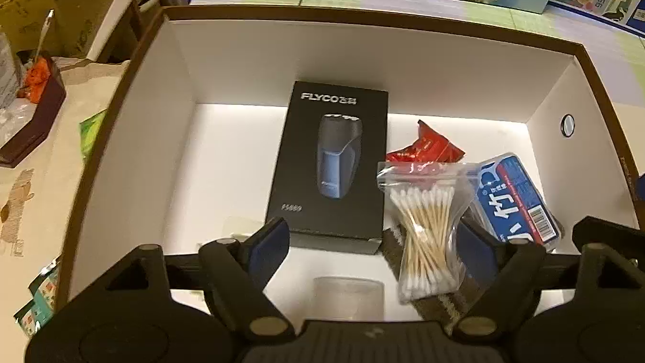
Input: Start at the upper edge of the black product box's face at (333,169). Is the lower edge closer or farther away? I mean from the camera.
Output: Closer.
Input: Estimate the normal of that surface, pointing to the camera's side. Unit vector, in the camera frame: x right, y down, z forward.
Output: x=0.01, y=-0.42, z=-0.91
